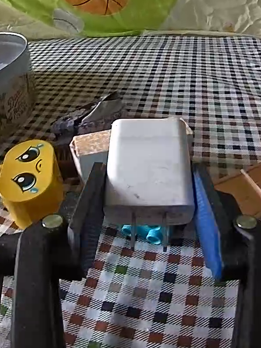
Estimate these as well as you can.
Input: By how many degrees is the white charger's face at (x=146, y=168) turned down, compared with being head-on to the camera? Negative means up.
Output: -31
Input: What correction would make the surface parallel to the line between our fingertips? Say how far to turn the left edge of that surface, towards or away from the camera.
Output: 0 degrees.
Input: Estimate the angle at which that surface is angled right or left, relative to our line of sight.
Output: 0 degrees.
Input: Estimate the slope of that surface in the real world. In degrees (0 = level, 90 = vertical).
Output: 15 degrees.
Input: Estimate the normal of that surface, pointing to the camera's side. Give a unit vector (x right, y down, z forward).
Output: (-0.05, -0.50, -0.86)
